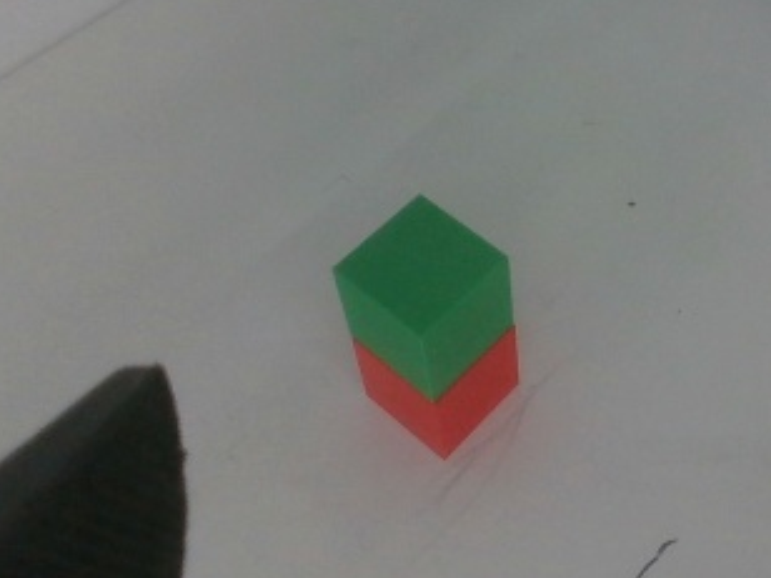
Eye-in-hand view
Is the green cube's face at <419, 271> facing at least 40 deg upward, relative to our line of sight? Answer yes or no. No.
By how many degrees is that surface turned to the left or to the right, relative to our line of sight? To the left by 6 deg.
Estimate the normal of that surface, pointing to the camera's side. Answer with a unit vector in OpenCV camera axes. [-0.12, -0.50, -0.86]
